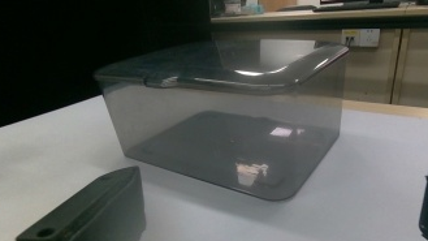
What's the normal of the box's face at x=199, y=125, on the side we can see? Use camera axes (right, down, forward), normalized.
(-0.61, 0.38, -0.70)
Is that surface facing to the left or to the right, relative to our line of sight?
left
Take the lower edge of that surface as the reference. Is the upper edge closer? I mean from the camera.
yes
